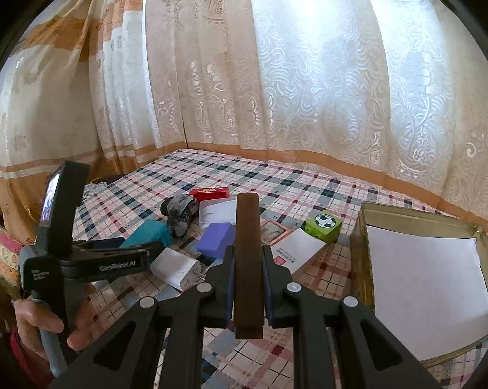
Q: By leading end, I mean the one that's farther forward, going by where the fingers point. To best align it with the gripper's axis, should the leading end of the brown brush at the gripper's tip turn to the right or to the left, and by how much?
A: 0°
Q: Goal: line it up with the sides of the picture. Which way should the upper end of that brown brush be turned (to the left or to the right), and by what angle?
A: 0°
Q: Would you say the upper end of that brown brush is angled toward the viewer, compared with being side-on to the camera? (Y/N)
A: N
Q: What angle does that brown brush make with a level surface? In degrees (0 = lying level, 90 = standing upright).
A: 16°
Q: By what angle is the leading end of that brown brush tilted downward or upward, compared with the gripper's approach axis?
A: 35° up
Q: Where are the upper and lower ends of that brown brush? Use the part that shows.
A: 248,192 and 248,339
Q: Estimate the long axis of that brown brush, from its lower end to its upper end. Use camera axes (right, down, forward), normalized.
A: (0.01, -0.73, 0.68)
